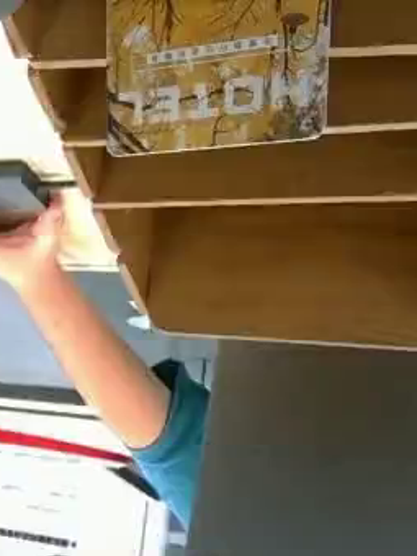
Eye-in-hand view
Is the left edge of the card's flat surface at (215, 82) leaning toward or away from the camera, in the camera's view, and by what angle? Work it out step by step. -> Normal (right, down, forward): x=-0.25, y=-0.02, z=-0.97
Result: 15° away from the camera.
